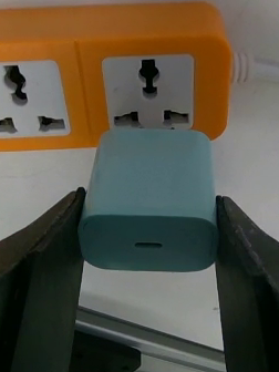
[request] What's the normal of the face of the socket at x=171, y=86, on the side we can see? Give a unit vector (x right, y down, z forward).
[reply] (0.00, 0.68, -0.73)
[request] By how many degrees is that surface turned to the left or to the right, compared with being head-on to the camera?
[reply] 3° right.
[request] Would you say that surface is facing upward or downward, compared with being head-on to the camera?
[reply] Down.
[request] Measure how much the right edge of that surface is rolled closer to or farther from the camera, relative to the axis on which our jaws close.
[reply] 4° farther.
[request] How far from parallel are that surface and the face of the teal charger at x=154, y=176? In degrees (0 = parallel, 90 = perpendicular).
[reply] 90°.
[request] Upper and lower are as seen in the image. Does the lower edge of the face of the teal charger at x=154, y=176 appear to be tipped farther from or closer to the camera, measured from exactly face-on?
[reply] Closer.
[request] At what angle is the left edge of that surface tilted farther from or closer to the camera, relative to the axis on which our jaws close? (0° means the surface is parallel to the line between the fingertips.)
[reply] 1° closer.
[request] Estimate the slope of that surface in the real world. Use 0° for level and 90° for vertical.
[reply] 89°.
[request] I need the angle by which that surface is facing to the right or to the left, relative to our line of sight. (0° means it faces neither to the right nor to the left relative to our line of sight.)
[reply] 0°.
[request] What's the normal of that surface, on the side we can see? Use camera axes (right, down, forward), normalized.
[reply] (-0.02, -0.73, -0.69)
